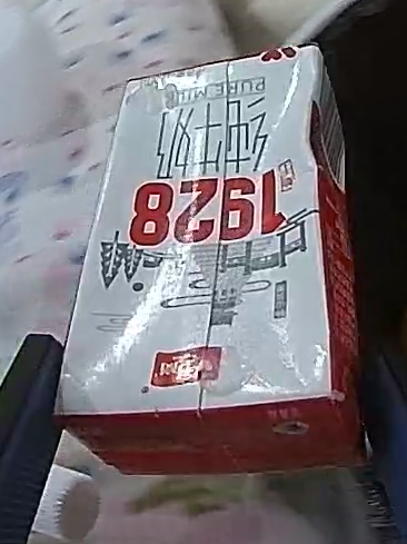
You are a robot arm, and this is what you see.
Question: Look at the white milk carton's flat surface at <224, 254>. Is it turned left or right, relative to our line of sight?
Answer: Left

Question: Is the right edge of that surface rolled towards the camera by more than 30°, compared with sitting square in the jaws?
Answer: Nope

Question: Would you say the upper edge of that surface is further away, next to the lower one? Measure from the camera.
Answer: Yep

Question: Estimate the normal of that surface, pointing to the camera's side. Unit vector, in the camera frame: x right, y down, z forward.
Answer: [-0.27, -0.53, -0.81]

